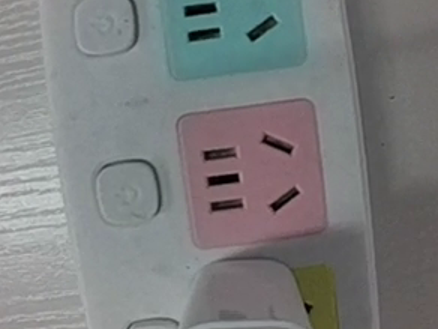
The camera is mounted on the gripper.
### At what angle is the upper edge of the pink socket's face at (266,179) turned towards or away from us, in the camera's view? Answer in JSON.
{"direction": "towards", "degrees": 7}

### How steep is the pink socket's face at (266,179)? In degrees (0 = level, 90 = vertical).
2 deg

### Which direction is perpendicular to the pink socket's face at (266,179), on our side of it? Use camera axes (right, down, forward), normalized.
[-0.03, 0.10, -0.99]

